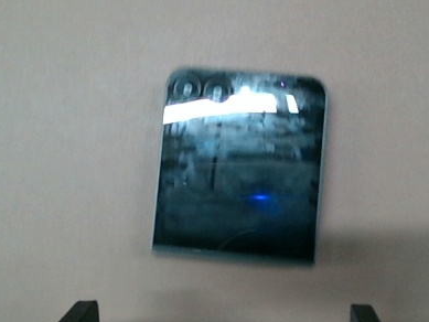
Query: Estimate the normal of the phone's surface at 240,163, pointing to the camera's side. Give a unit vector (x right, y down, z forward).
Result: (-0.13, -0.02, -0.99)
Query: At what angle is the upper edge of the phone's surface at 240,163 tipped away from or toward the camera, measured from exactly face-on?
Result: 1 degree away from the camera
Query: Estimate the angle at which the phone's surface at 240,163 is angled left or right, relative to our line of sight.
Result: 4 degrees left
